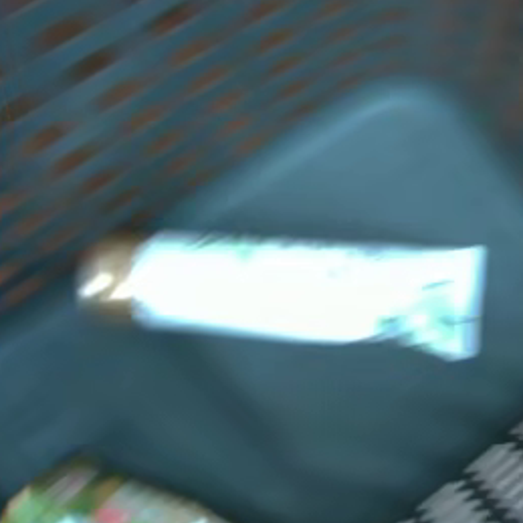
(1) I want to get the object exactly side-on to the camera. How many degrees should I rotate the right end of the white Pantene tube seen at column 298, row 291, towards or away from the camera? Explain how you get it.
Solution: Ends: right column 482, row 306; left column 79, row 274
Axis, left to right (right, down, forward): (1.00, 0.07, -0.07)
Result: turn it 1 degree away from the camera
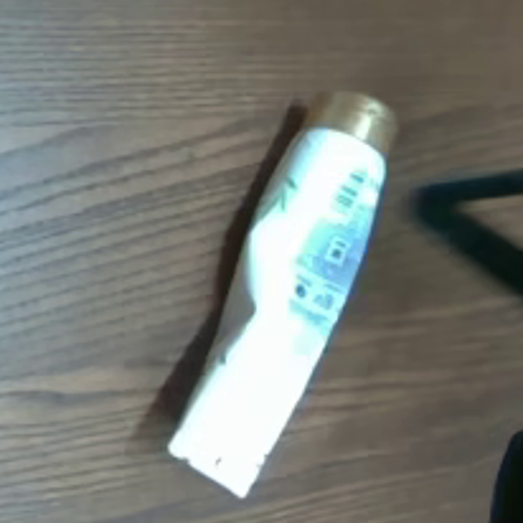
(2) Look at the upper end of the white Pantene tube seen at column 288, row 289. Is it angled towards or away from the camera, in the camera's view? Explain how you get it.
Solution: Ends: upper column 363, row 95; lower column 211, row 482
Axis, lower to upper (right, down, forward): (0.36, -0.90, 0.25)
Result: away
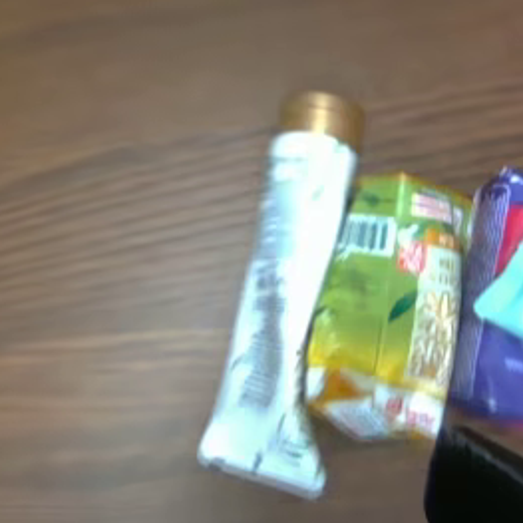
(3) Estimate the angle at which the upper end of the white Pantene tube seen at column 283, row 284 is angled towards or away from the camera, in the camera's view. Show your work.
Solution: Ends: upper column 329, row 94; lower column 236, row 476
Axis, lower to upper (right, down, forward): (0.24, -0.97, 0.08)
Result: 3 degrees away
